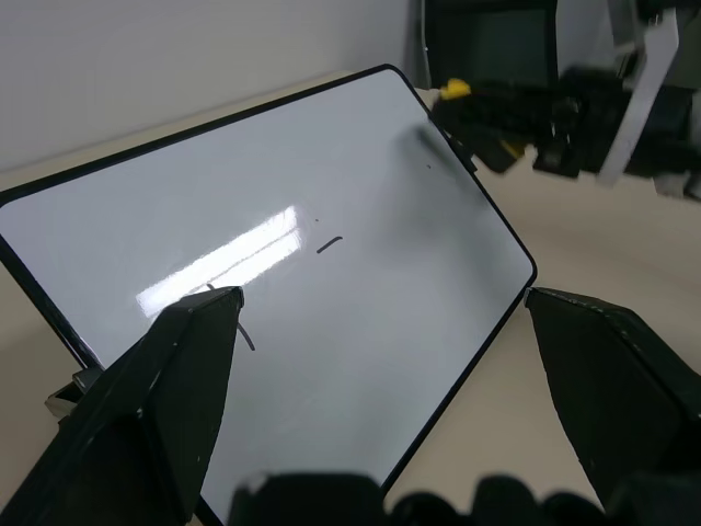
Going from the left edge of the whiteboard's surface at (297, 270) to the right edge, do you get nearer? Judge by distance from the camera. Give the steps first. Normal (right, down, forward): (0.51, -0.34, -0.79)
Result: no
